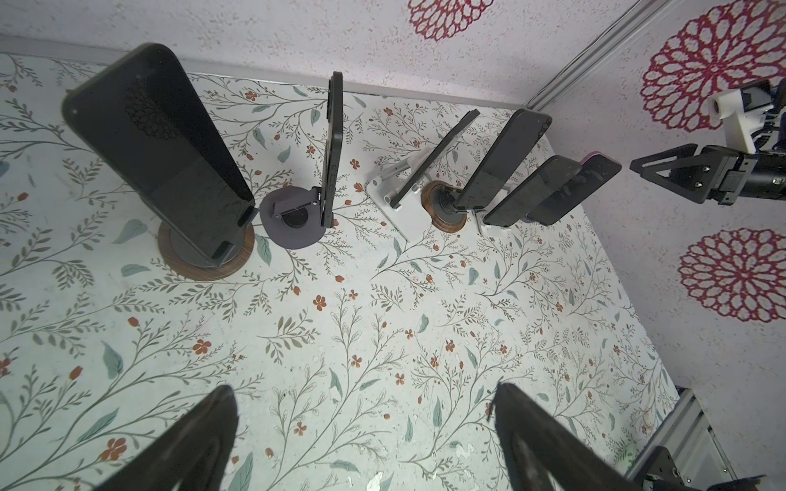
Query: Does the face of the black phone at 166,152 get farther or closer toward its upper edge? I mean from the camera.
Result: Closer.
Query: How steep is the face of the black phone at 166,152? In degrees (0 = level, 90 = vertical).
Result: 64 deg.
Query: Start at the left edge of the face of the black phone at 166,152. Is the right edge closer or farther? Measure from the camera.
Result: Farther.
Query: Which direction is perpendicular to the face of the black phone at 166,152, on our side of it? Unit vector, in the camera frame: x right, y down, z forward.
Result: x=0.94, y=0.31, z=-0.13
